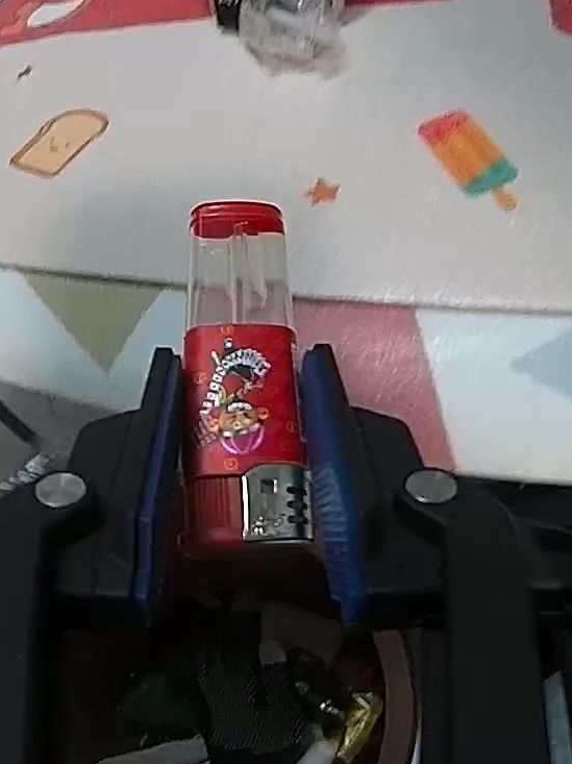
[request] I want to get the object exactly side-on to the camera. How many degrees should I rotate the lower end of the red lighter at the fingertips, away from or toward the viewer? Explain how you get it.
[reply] Ends: lower (247, 552); upper (235, 201)
Axis, upper to lower (right, down, forward): x=0.07, y=0.91, z=-0.42
Result: Turn it 28° away from the viewer
